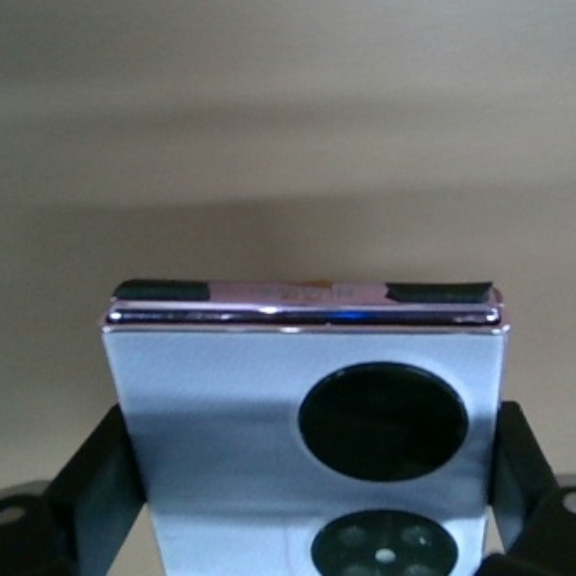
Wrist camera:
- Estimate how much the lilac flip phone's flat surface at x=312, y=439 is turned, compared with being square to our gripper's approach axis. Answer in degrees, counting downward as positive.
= 19
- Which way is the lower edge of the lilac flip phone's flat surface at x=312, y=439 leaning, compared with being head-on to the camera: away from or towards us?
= away
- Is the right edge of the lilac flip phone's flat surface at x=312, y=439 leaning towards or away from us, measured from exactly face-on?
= towards
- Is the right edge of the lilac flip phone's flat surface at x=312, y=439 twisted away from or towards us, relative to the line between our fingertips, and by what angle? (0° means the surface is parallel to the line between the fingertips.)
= towards by 4 degrees
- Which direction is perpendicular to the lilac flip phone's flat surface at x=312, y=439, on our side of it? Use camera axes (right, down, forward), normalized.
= (-0.16, 0.55, -0.82)
